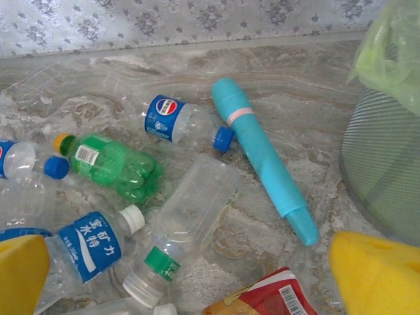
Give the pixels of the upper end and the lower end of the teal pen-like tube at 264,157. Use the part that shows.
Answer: 219,80 and 313,244
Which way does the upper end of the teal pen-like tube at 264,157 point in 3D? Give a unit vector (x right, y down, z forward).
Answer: (-0.38, -0.83, 0.42)
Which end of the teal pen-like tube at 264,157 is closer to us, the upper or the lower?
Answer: lower
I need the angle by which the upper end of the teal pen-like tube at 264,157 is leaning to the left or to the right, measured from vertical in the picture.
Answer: left by 30°
